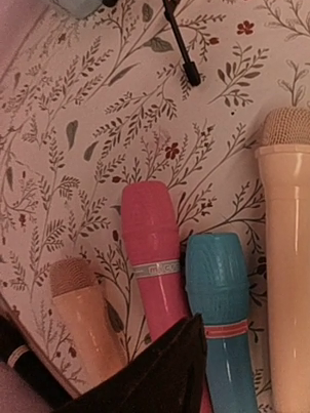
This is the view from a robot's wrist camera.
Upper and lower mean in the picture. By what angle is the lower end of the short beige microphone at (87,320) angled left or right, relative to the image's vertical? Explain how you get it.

Ends: lower (115,378); upper (64,259)
Result: Right by 23 degrees.

